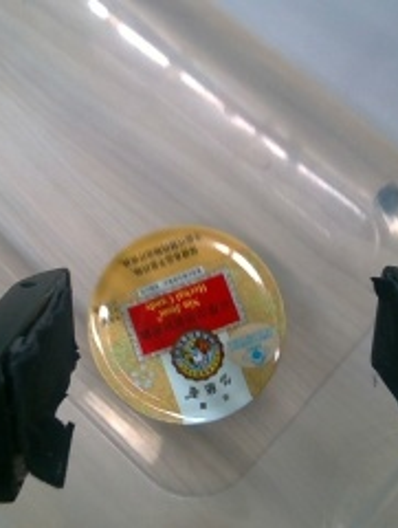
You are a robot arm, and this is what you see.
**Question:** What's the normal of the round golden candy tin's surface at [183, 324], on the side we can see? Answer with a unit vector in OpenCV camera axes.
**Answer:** (-0.05, -0.14, -0.99)

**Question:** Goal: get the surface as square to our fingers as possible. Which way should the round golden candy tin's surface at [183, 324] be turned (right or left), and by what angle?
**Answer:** Turn it right by 6 degrees.

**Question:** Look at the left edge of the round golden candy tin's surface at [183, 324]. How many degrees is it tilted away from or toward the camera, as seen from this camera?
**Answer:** Away by 5 degrees.

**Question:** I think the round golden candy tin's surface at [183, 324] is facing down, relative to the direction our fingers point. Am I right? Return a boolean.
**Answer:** False

